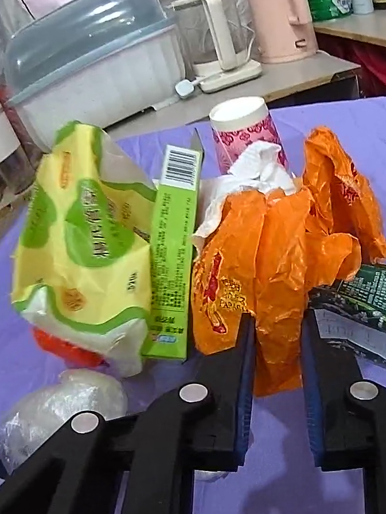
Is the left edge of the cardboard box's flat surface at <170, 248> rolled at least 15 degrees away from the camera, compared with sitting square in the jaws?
No

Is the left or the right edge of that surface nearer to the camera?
Left

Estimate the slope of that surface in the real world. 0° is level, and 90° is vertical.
40 degrees

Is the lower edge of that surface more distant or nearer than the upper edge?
Nearer

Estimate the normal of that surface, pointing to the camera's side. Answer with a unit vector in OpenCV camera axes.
x=0.20, y=-0.37, z=-0.91

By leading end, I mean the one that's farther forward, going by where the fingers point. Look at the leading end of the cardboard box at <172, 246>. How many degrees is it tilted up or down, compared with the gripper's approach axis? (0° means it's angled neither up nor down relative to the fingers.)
Up by 49 degrees

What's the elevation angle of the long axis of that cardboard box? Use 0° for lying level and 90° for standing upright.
21 degrees

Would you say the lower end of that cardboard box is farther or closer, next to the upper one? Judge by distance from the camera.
Closer

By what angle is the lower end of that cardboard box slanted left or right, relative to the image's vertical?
Left by 4 degrees

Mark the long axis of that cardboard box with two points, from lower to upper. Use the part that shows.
<167, 359> and <184, 133>

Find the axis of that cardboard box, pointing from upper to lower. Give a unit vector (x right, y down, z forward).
x=-0.04, y=0.92, z=-0.39

